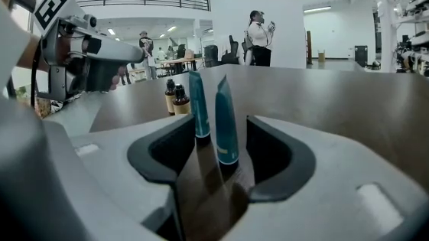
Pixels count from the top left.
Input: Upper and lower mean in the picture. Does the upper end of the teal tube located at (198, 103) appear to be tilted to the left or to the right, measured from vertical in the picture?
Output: Left
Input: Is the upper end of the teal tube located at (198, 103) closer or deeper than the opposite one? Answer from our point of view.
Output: Closer
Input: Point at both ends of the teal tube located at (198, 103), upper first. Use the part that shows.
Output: (193, 71) and (205, 137)
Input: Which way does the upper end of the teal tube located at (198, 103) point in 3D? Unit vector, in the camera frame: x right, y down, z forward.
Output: [-0.14, -0.83, -0.54]
